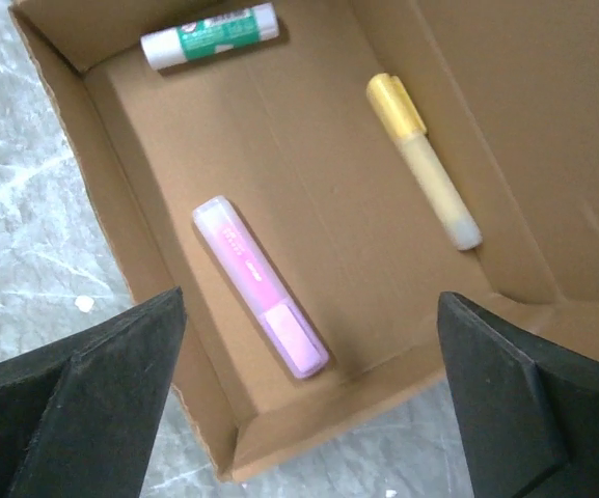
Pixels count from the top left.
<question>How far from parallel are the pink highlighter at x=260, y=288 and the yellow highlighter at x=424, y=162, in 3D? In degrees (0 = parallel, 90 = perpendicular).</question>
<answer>6°</answer>
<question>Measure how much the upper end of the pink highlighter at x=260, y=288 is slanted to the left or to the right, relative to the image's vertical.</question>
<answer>left by 33°</answer>
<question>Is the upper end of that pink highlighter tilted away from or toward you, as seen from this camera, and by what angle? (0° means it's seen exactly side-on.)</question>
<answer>away by 4°</answer>
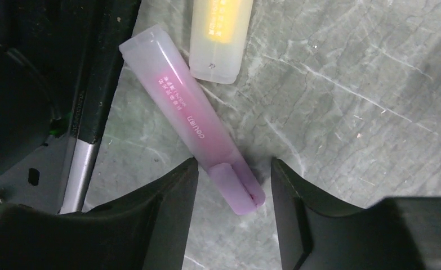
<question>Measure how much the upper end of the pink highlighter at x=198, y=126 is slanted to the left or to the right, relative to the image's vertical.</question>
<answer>left by 34°</answer>
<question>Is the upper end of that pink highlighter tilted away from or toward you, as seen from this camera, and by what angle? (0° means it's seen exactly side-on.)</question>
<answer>toward by 22°</answer>
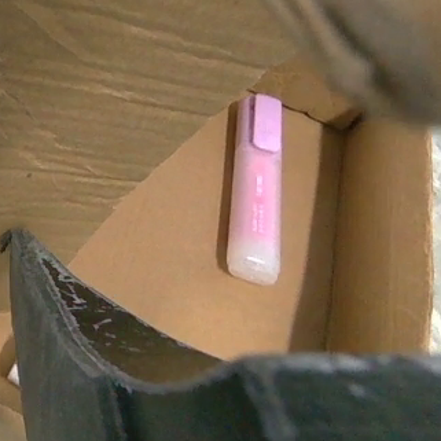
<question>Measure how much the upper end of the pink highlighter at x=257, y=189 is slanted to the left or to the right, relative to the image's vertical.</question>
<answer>right by 3°</answer>
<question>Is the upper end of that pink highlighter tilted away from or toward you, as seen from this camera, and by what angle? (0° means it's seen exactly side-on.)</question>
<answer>away by 37°</answer>
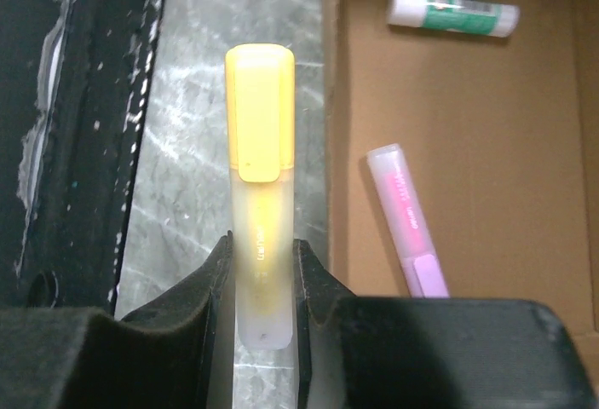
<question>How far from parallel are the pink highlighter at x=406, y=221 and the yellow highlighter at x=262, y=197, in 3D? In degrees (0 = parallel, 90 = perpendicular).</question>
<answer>28°</answer>
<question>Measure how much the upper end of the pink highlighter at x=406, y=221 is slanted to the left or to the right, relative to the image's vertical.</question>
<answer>left by 18°</answer>
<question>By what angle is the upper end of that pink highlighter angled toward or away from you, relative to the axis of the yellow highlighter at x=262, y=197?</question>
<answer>away by 17°</answer>
